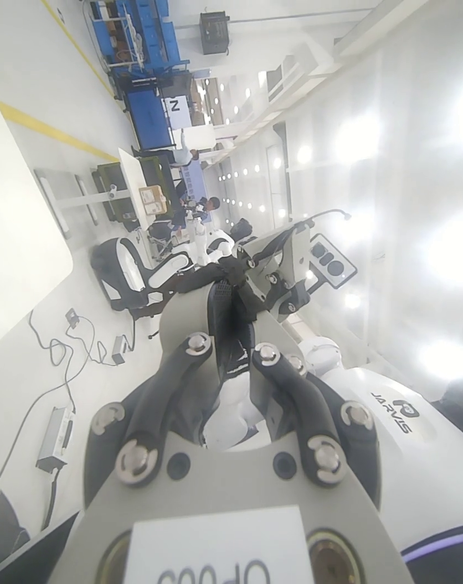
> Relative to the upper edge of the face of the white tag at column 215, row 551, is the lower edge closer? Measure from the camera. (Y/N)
Y
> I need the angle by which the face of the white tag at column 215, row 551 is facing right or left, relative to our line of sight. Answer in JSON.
{"direction": "left", "degrees": 4}
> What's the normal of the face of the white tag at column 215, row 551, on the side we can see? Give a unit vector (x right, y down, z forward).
x=-0.02, y=-0.85, z=-0.52
